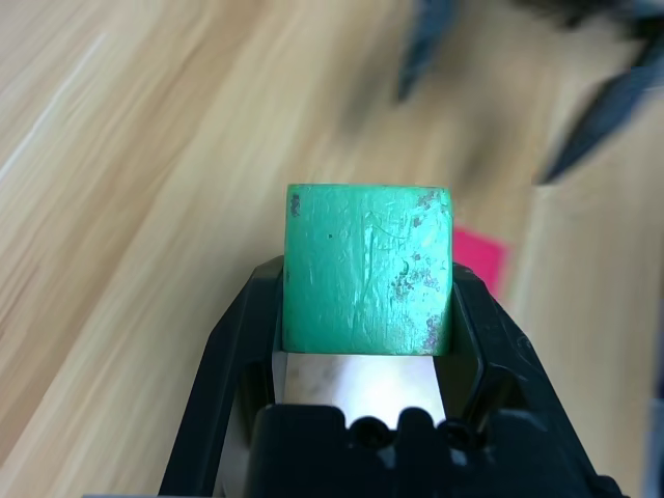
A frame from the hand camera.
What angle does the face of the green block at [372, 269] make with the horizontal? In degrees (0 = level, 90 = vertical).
11 degrees
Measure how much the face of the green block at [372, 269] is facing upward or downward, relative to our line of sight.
4 degrees up
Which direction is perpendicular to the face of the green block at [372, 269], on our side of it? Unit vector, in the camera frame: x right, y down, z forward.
[0.02, -0.11, -0.99]
